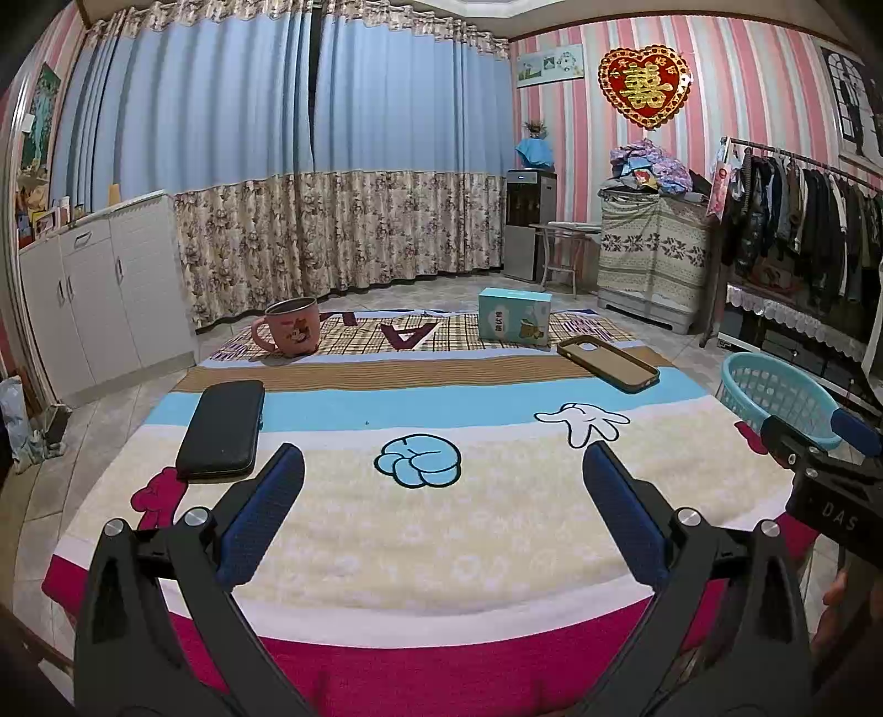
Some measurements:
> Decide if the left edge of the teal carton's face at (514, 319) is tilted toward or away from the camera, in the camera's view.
Away
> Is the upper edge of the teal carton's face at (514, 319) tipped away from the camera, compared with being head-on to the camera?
No
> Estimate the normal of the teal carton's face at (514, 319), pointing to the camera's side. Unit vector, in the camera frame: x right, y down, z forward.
[-0.35, 0.38, -0.85]
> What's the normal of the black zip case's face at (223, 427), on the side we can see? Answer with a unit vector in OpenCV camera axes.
[0.04, -0.90, -0.43]
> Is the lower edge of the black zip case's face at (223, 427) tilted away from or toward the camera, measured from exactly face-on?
Toward
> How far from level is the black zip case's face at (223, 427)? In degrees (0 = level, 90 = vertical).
2°
